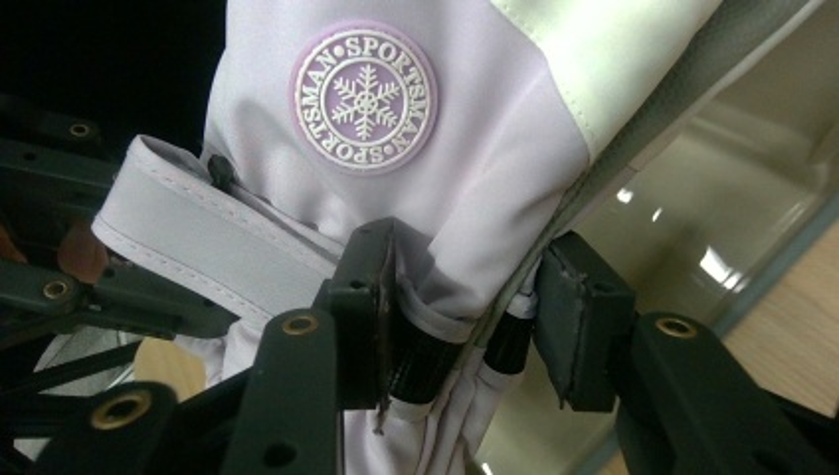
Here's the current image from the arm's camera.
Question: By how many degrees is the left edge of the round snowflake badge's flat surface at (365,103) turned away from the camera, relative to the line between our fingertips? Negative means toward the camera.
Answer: 4

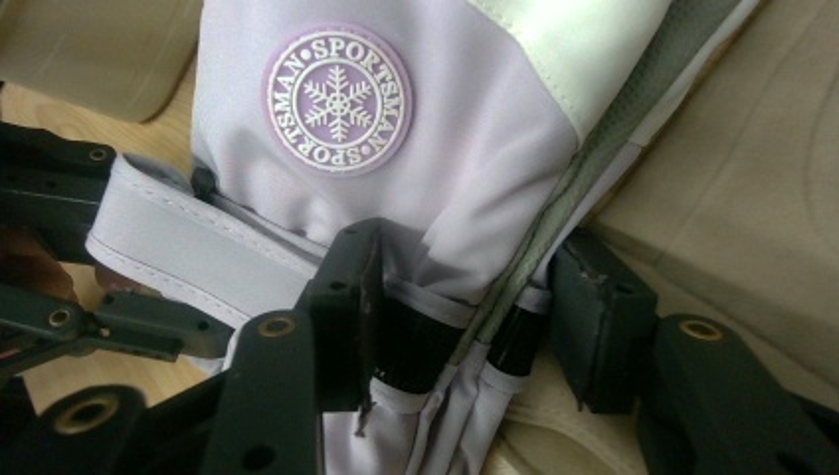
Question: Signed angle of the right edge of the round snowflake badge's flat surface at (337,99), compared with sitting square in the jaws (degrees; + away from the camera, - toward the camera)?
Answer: -11

